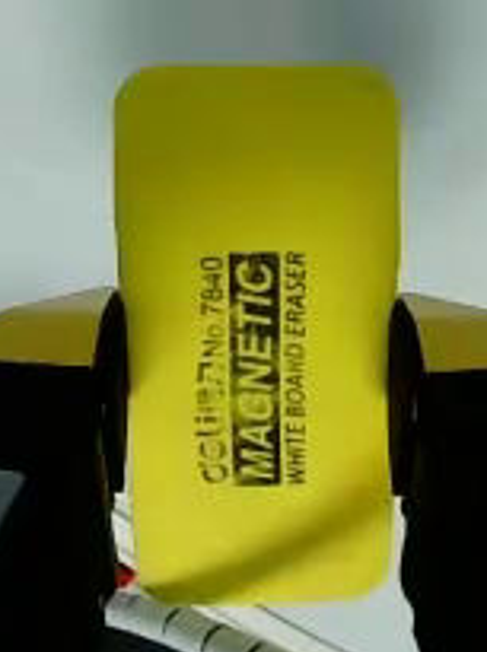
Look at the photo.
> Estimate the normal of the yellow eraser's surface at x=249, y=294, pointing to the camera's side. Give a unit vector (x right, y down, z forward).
[0.02, 0.18, -0.98]
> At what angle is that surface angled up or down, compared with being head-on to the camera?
down by 7°
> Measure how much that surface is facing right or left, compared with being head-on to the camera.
right by 1°
